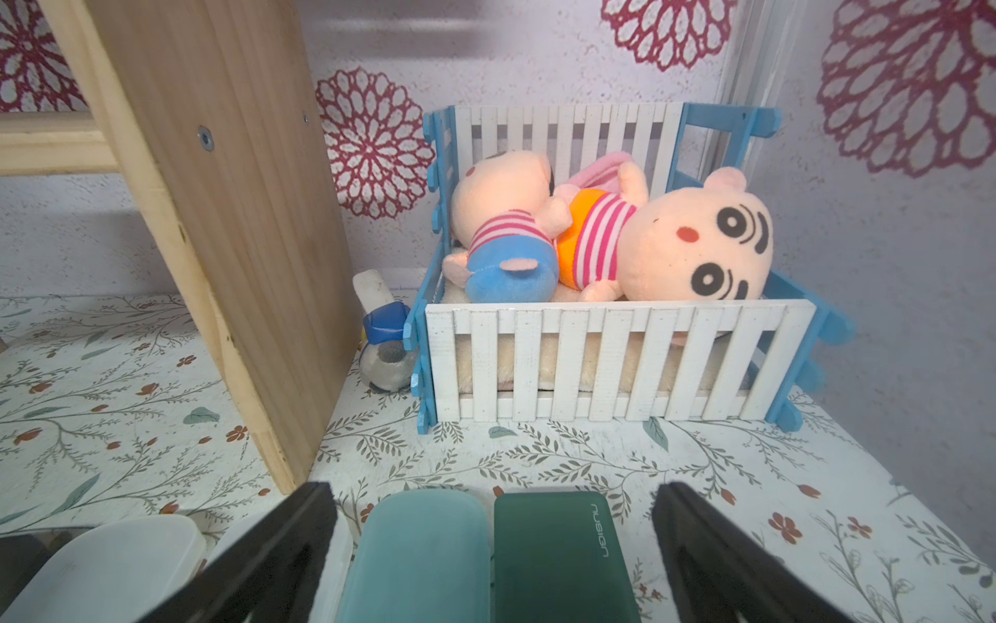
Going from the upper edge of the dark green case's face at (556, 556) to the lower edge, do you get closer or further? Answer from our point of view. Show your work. Normal (right, down, forward): x=-0.08, y=-0.83, z=-0.55
Result: closer
